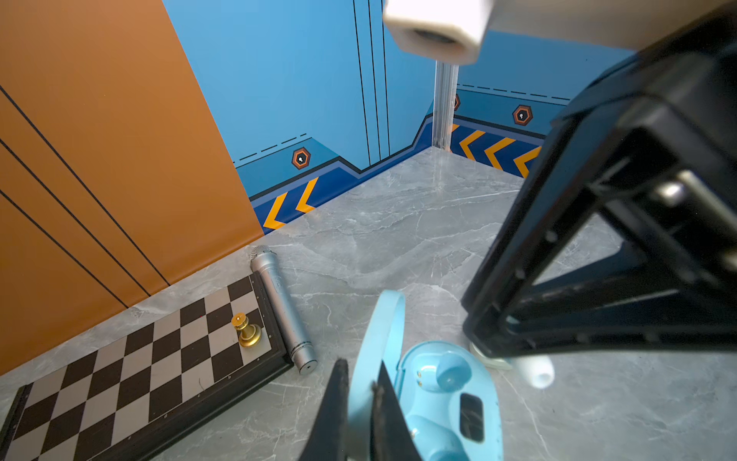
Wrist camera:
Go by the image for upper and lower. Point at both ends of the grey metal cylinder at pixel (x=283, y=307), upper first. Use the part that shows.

(x=258, y=245) and (x=309, y=373)

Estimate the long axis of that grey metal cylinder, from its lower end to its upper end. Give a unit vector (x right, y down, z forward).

[-0.53, -0.57, 0.62]

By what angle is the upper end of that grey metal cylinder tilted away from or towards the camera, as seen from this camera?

Away by 38°.

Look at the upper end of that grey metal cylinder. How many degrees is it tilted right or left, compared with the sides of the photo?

Left by 22°.

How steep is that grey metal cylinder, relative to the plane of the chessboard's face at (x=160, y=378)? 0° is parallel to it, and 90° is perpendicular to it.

4°.

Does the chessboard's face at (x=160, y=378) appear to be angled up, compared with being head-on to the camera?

Yes.

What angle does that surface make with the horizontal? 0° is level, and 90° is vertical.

0°.

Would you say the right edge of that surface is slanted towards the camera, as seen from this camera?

Yes.

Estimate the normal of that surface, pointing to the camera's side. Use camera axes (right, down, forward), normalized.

[-0.09, -0.75, -0.65]

